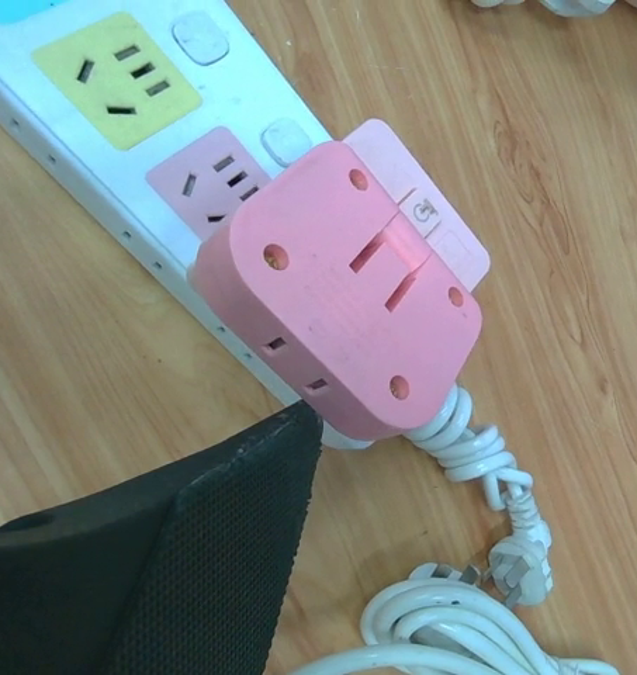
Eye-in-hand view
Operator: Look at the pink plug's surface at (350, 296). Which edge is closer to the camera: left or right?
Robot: left
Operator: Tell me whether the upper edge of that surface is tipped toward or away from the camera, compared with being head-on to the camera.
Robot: away
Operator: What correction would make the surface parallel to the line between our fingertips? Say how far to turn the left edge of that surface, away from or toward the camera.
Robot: turn it away from the camera by 48°
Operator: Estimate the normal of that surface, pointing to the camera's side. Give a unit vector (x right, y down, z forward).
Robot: (0.51, -0.22, -0.83)
